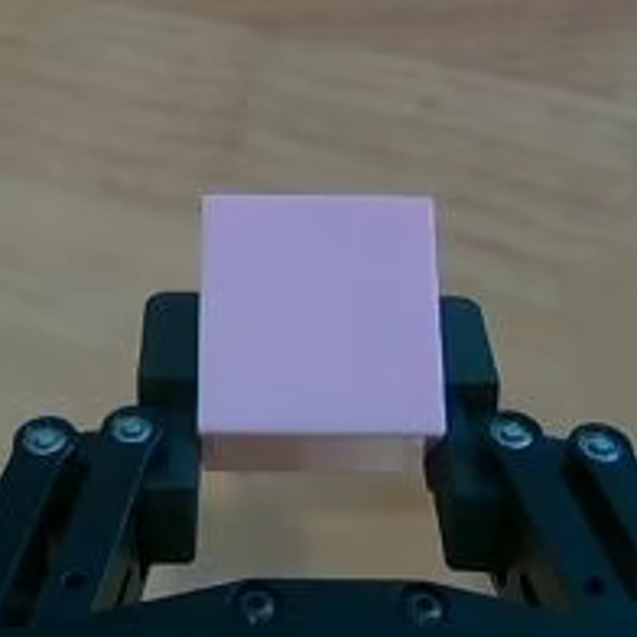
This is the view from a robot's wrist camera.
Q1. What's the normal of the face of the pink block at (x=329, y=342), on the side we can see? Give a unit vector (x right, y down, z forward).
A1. (-0.01, -0.40, -0.91)

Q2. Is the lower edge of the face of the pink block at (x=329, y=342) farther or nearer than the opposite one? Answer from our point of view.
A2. Nearer

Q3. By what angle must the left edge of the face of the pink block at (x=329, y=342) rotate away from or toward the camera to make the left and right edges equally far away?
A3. 0°

